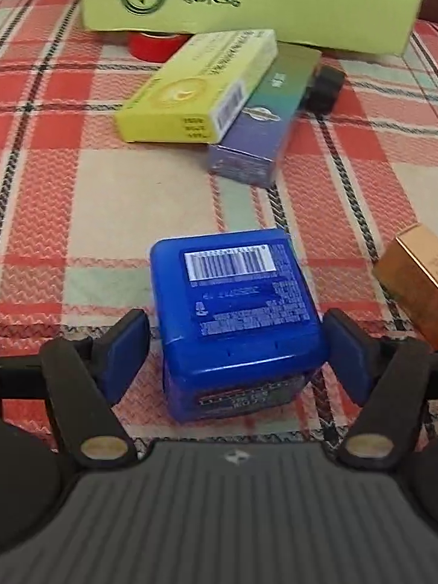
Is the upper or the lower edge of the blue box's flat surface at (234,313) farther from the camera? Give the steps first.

Normal (right, down, forward): x=0.07, y=-0.48, z=-0.88
Result: upper

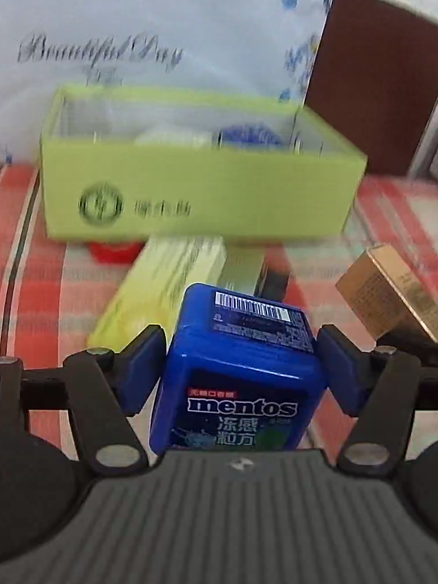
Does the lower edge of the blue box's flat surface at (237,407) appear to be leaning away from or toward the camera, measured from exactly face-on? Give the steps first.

Normal (right, down, forward): x=0.04, y=0.35, z=-0.94
Result: away

